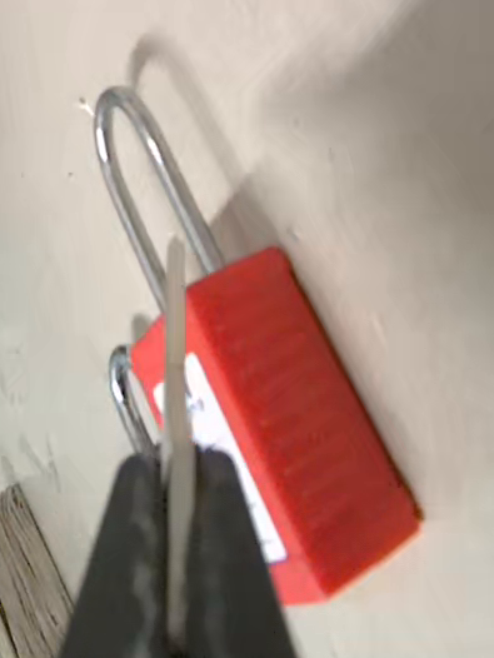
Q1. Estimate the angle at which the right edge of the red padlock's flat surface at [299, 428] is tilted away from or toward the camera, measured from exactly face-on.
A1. away from the camera by 19 deg

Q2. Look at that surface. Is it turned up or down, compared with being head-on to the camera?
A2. up

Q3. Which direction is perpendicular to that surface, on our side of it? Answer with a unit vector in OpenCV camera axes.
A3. (0.27, -0.25, -0.93)

